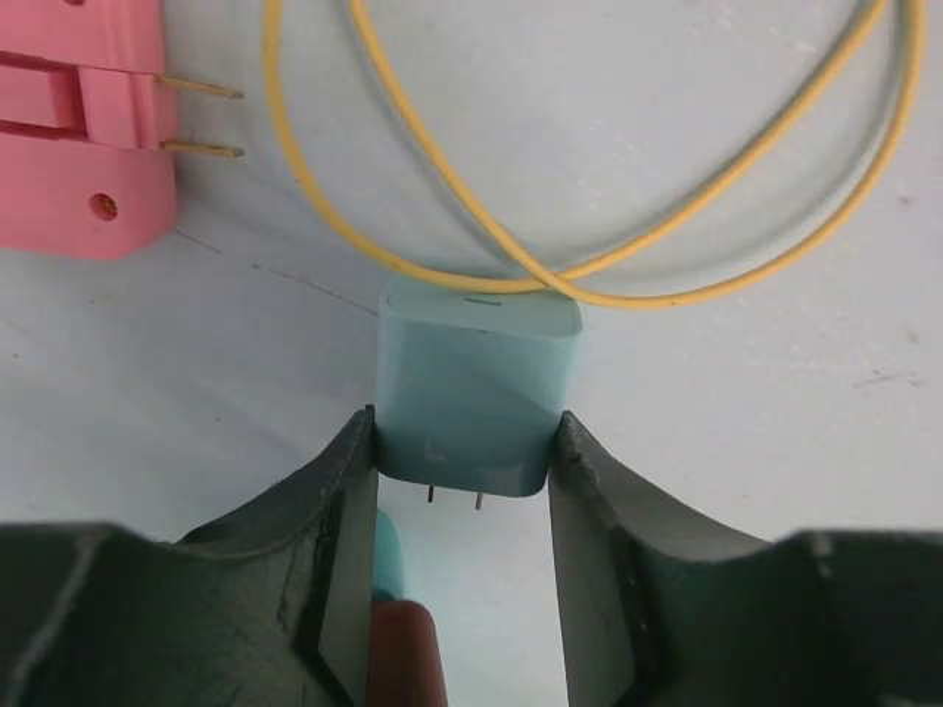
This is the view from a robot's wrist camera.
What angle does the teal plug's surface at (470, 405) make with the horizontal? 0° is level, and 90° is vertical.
1 deg.

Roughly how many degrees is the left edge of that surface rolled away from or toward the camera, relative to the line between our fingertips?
Away by 1 deg.

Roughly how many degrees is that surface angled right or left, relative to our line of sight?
Left by 2 deg.

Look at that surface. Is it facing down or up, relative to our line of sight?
Down.

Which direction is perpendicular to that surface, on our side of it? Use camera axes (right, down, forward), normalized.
[-0.02, 0.43, -0.90]

